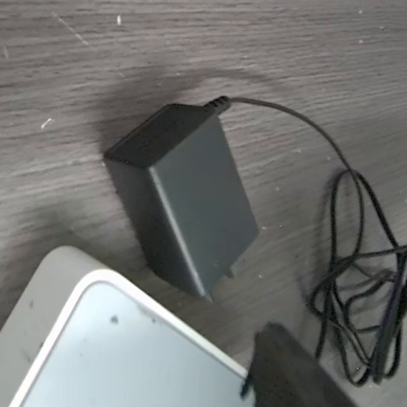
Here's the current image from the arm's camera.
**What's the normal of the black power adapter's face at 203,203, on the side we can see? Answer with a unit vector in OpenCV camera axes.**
(0.69, 0.20, -0.70)

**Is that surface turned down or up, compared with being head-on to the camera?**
down

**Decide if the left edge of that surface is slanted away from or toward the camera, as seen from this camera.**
toward

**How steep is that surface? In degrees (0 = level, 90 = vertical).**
1°

